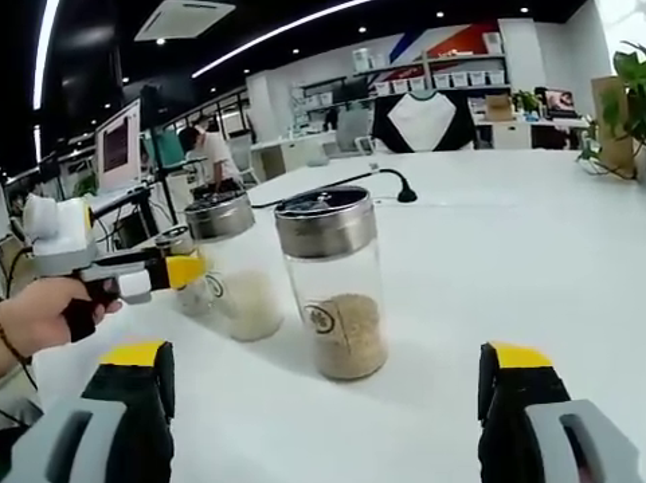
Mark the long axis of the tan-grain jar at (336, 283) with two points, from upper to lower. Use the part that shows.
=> (319, 185) and (353, 380)
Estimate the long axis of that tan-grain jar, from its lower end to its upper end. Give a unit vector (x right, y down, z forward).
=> [-0.17, -0.92, -0.34]
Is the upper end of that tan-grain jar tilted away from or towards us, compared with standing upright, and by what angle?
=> 3 degrees away from us
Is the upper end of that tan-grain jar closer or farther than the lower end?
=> closer
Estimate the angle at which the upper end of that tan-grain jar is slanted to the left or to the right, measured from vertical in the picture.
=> 10 degrees to the left
